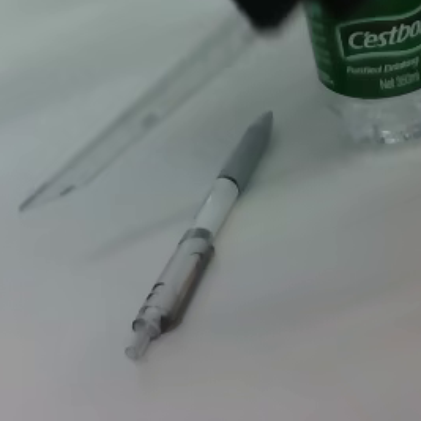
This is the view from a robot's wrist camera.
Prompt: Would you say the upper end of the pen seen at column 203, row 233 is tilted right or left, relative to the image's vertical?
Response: right

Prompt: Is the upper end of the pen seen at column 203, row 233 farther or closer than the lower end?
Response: farther

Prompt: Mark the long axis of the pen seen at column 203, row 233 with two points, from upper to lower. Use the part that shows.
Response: column 269, row 112 and column 134, row 360

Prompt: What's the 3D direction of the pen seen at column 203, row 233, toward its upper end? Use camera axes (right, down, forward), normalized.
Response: (0.38, -0.67, 0.64)

